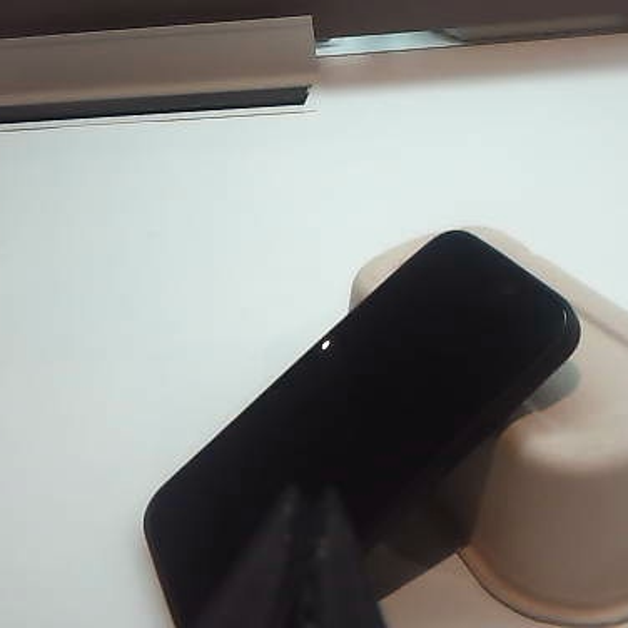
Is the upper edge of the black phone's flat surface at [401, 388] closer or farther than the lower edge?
Farther

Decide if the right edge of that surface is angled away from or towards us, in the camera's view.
Towards us

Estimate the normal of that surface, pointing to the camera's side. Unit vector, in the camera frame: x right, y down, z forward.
[-0.42, -0.57, -0.71]

